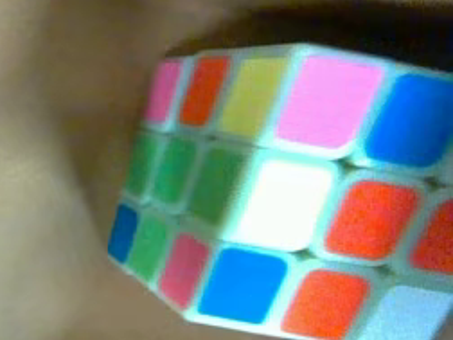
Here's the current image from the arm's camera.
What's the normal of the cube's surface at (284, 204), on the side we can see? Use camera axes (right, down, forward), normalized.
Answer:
x=0.45, y=0.20, z=-0.87
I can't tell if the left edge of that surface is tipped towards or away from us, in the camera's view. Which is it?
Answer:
Towards us
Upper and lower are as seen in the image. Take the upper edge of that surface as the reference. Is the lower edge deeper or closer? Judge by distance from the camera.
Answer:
Deeper
